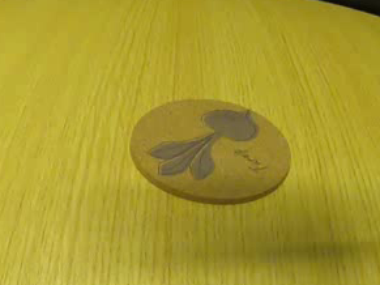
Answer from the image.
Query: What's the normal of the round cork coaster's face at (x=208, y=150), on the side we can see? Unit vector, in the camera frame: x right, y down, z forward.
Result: x=0.14, y=-0.72, z=-0.68
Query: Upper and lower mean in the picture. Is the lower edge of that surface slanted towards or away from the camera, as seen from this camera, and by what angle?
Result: towards by 46 degrees
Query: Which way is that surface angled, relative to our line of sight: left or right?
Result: right
